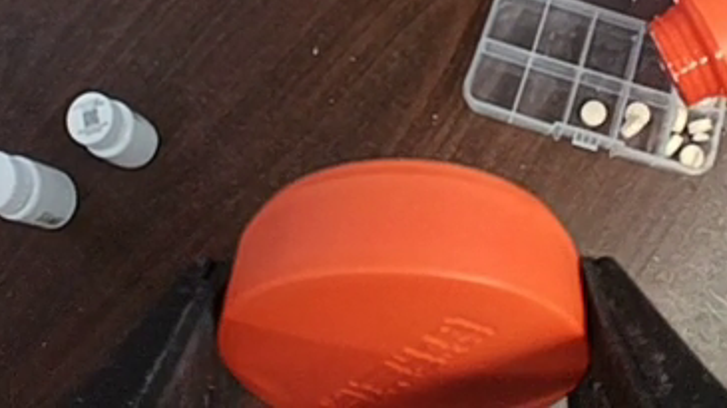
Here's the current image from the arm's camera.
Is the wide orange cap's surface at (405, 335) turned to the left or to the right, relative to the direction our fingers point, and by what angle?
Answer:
left by 2 degrees
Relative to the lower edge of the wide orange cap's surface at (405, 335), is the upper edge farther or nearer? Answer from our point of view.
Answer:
nearer
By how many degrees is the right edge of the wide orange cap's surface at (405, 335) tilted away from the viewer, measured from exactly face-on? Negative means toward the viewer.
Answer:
-4
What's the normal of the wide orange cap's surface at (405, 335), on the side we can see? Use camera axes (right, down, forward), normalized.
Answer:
x=-0.09, y=0.66, z=-0.75
